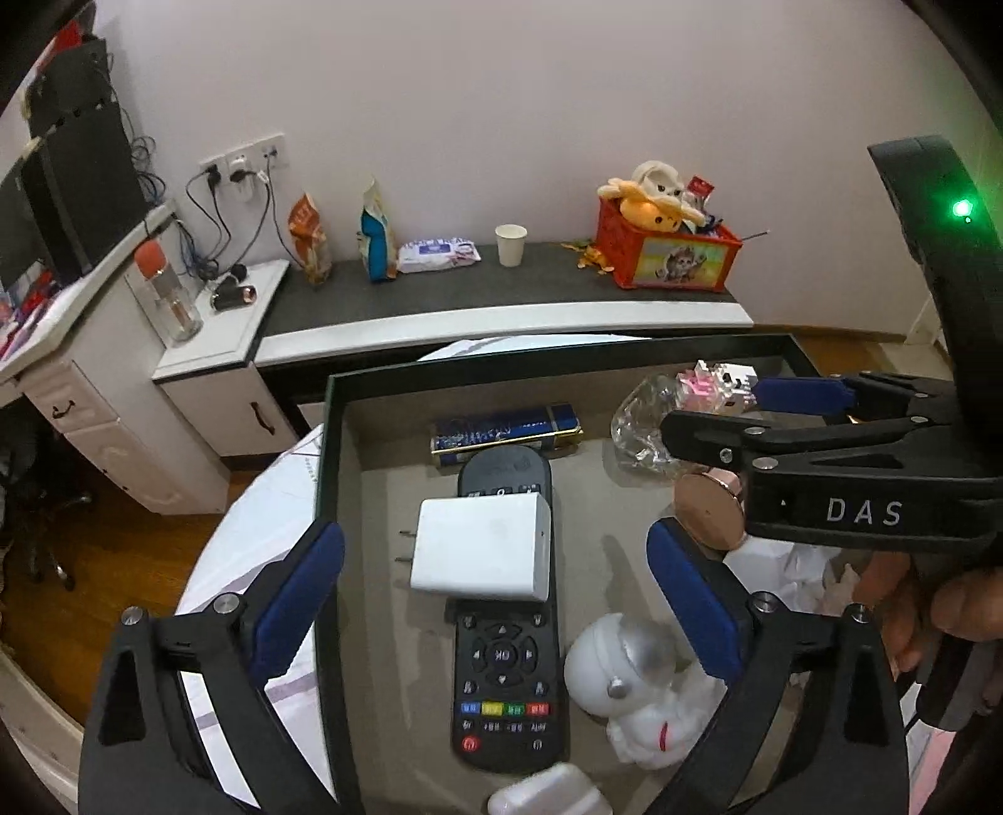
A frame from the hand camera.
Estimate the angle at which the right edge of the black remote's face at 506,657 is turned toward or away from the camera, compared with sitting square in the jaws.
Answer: 2° toward
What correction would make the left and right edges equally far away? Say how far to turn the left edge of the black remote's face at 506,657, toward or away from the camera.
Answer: Turn it 1° away from the camera
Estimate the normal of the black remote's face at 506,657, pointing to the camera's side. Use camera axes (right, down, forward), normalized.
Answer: x=0.01, y=-0.57, z=-0.82
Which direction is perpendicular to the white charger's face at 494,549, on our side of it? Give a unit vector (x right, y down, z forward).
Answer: x=-0.03, y=-0.53, z=-0.85
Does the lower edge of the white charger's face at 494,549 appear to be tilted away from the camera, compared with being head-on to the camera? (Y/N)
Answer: N
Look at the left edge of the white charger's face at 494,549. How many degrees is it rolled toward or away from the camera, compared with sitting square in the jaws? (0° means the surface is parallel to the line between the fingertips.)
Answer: 4° away
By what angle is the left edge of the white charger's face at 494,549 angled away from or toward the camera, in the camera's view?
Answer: 2° away
